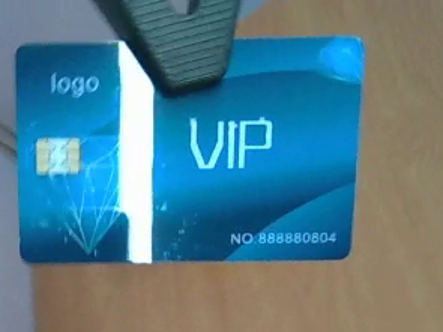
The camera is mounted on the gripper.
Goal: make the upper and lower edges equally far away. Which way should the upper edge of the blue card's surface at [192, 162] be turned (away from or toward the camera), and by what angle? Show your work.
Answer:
Normal (right, down, forward): x=0.21, y=-0.13, z=-0.97
Result: turn it toward the camera by 8 deg
